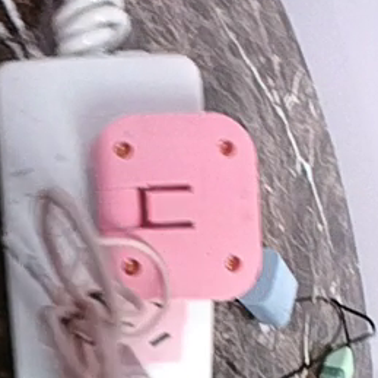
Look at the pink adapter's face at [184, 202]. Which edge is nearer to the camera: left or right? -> left
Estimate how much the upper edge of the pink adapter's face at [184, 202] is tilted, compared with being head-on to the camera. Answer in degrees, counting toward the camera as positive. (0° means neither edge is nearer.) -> -3
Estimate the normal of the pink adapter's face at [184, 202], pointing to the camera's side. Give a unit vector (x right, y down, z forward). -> x=0.17, y=-0.08, z=-0.98
